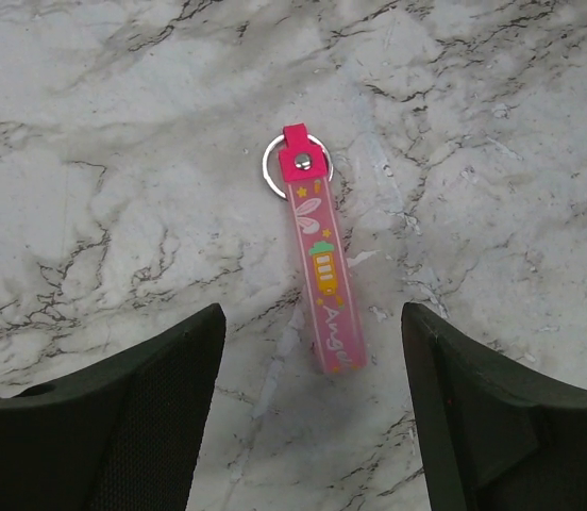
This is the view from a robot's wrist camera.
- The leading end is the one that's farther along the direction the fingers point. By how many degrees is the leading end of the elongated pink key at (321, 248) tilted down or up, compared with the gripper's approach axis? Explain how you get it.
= Ends: upper (294, 124); lower (347, 370)
Axis, lower to upper (right, down, forward): [-0.20, -0.96, 0.20]
Fingers: [0.05, -0.76, 0.65]
Result: 30° up
